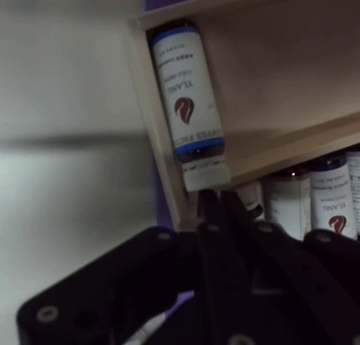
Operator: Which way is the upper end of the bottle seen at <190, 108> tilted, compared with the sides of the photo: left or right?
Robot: Left
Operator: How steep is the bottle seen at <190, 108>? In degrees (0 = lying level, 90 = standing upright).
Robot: 14 degrees
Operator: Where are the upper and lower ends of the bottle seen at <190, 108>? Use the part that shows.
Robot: <168, 23> and <211, 187>
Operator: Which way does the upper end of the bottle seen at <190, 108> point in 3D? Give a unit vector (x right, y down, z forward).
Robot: (-0.26, -0.97, -0.05)
